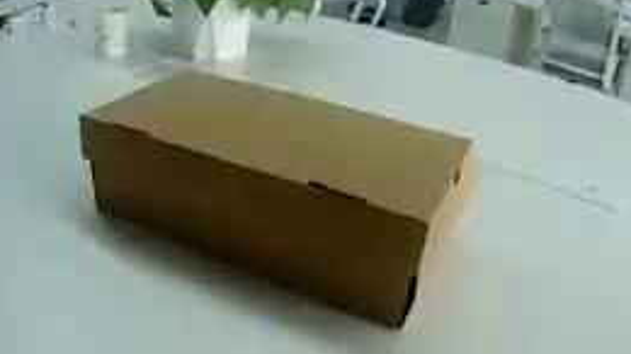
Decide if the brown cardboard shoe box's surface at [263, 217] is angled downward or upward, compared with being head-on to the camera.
Down.
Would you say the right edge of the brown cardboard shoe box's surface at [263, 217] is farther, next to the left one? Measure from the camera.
No.
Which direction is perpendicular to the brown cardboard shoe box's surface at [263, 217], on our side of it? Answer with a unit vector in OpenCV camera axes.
x=-0.44, y=0.42, z=-0.79
